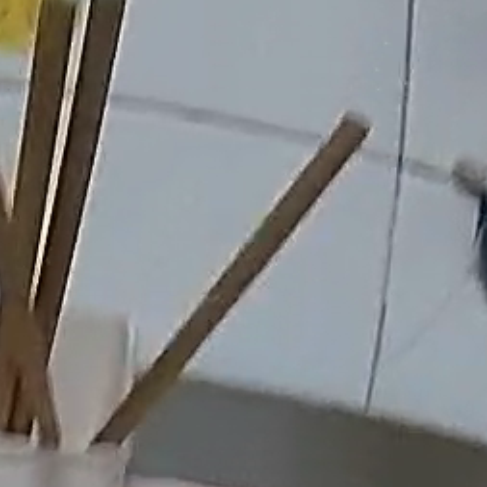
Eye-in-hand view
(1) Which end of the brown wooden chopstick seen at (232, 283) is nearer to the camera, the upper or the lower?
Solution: The upper end
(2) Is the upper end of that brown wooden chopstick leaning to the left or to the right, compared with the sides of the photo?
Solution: To the right
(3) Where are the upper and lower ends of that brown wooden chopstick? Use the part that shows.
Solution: (363, 117) and (99, 452)
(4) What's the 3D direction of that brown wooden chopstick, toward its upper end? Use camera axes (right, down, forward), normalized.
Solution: x=0.58, y=-0.75, z=-0.32
